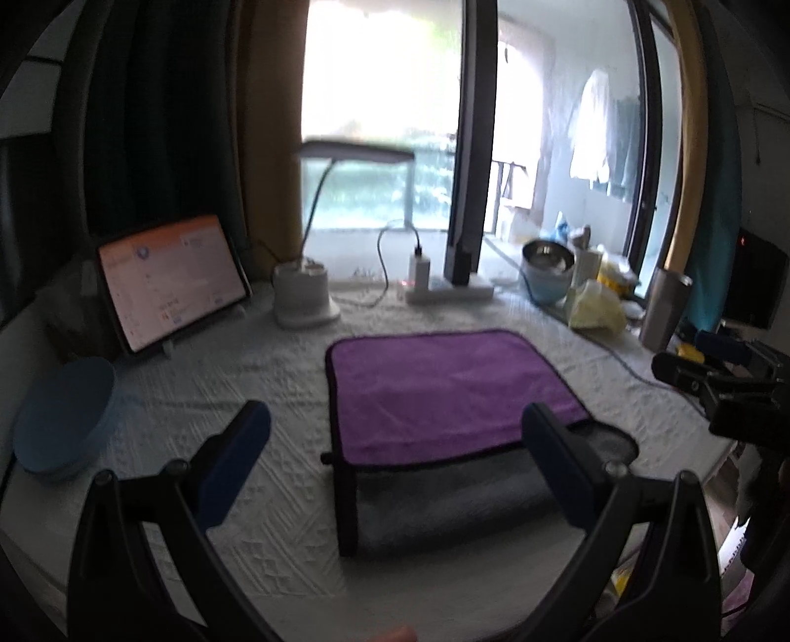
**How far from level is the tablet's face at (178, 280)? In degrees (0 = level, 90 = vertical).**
63 degrees

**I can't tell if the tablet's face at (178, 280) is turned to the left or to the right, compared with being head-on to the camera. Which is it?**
right

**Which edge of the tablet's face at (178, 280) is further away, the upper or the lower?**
upper

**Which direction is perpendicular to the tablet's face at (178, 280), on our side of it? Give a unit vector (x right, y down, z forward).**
(0.83, -0.17, -0.53)

